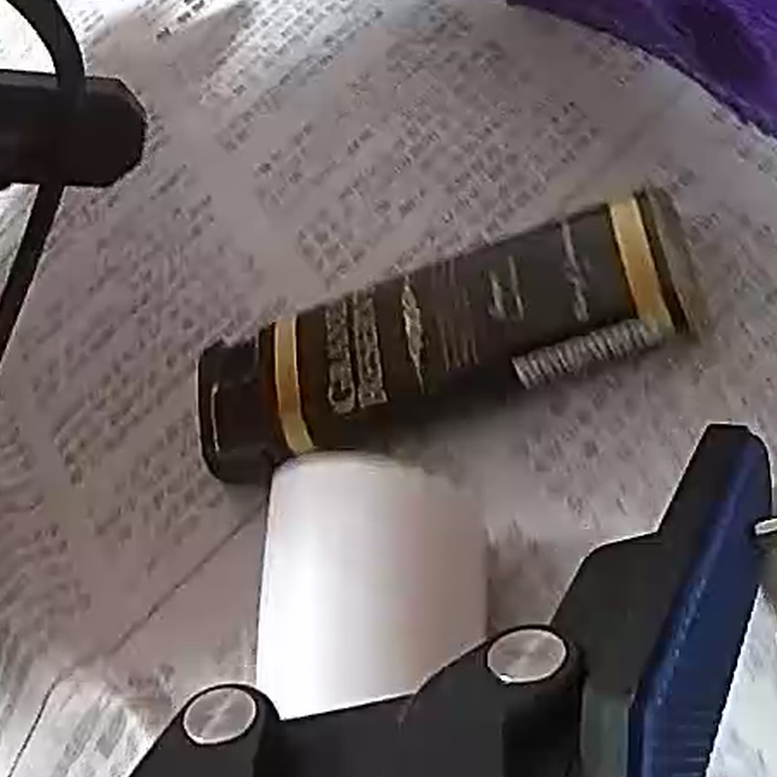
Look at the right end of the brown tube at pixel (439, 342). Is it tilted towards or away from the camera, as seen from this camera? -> towards the camera
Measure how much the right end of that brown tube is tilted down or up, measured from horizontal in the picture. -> 21° up
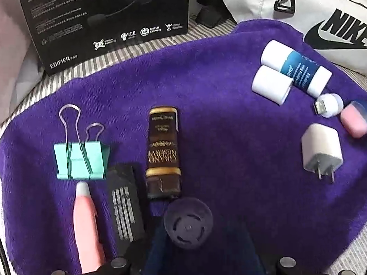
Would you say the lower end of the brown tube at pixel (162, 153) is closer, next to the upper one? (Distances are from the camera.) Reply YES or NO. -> YES
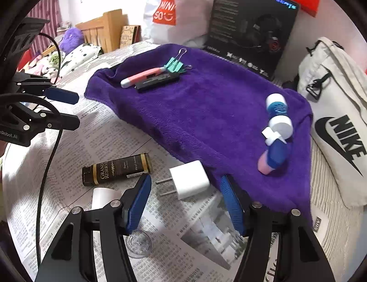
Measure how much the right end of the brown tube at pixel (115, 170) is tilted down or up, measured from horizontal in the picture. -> 15° up
